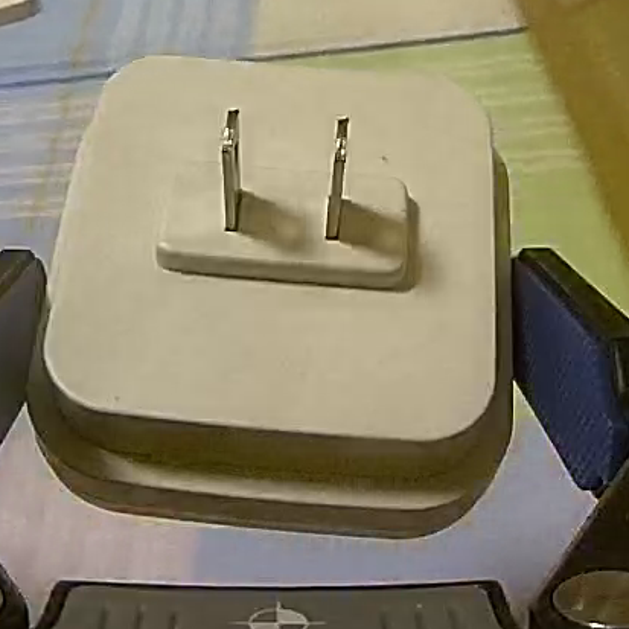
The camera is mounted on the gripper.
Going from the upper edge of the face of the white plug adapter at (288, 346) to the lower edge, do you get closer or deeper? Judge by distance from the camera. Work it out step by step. Normal (right, down, forward): [0.02, -0.52, -0.86]
Result: closer
